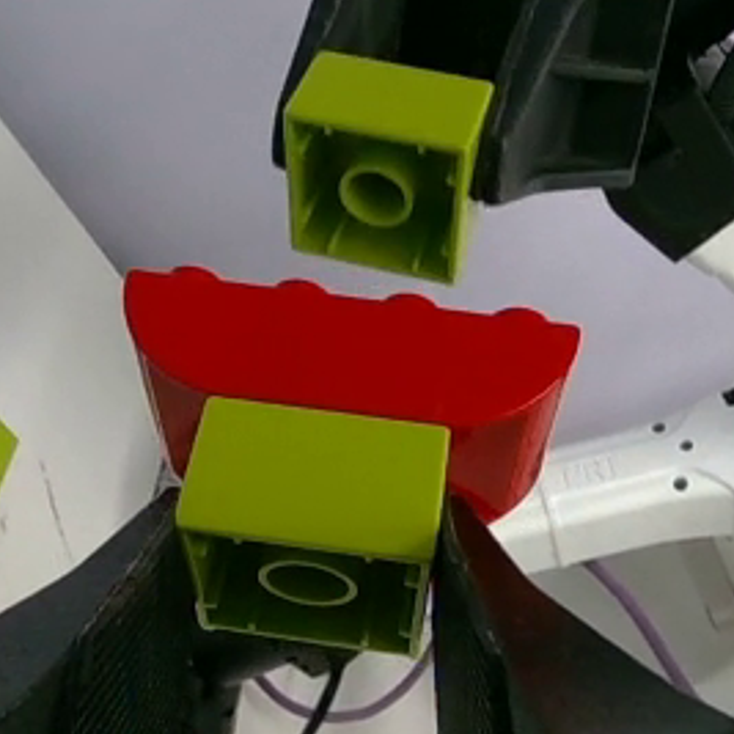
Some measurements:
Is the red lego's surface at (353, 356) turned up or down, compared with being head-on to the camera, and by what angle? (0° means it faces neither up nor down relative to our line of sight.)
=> up by 32 degrees
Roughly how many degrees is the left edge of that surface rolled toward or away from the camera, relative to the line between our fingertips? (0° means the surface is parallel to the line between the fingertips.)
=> toward by 1 degree
